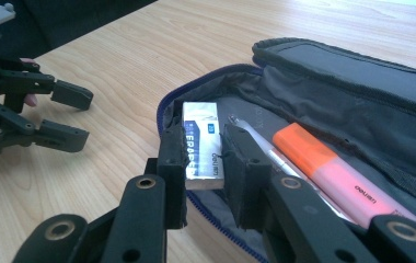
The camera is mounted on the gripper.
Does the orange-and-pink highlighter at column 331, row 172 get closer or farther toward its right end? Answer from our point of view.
Closer

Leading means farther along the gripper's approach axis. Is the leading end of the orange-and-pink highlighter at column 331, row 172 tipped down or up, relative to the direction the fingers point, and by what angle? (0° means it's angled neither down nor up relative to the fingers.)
Up by 27 degrees

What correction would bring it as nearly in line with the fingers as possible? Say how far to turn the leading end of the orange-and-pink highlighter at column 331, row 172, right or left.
Turn it right by 27 degrees

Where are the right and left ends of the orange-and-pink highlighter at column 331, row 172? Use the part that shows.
column 396, row 232 and column 282, row 126

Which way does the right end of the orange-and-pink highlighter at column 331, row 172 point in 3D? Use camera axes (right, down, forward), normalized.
[0.48, 0.64, -0.60]

